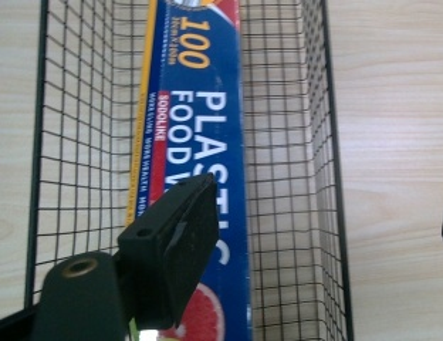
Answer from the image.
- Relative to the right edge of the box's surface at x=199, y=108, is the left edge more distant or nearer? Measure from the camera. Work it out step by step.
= Normal (right, down, forward): x=-0.09, y=-0.31, z=-0.95
Result: more distant
